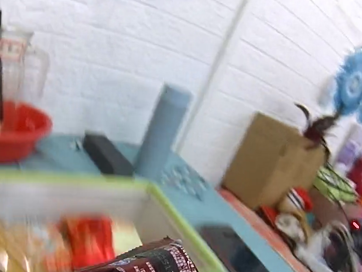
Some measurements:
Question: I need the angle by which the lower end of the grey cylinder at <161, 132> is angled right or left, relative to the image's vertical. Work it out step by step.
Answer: Ends: lower <144, 177>; upper <180, 88>
Result: left by 22 deg

